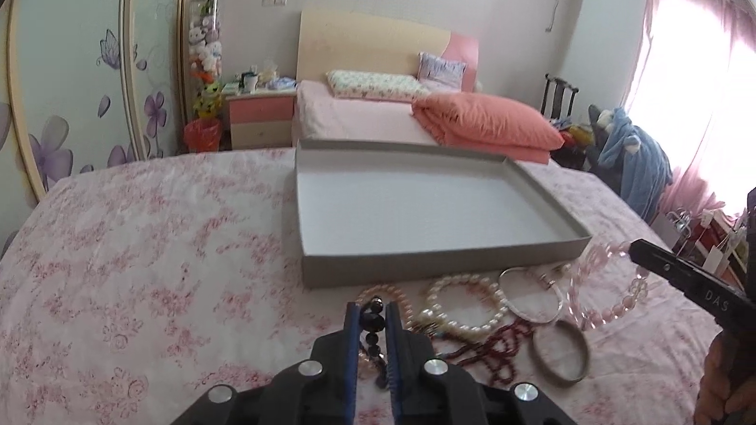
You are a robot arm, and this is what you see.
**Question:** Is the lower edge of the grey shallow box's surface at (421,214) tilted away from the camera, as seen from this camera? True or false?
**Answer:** false

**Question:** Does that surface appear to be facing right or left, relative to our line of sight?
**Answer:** right

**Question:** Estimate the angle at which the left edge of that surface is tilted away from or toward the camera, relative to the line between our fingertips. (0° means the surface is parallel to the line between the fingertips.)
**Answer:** toward the camera by 7°

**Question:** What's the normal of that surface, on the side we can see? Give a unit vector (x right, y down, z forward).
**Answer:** x=0.16, y=-0.79, z=-0.59

